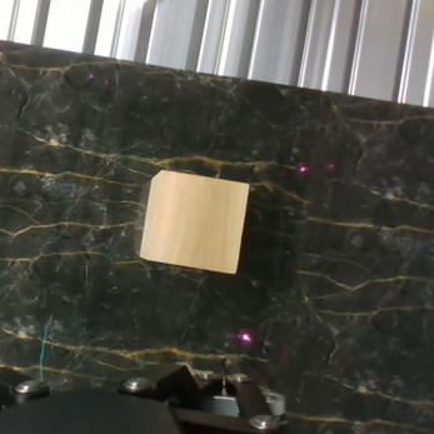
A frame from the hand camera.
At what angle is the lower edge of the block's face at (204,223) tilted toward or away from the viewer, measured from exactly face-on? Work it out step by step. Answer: Normal (right, down, forward): x=0.19, y=-0.05, z=-0.98
Result: 3 deg toward the viewer
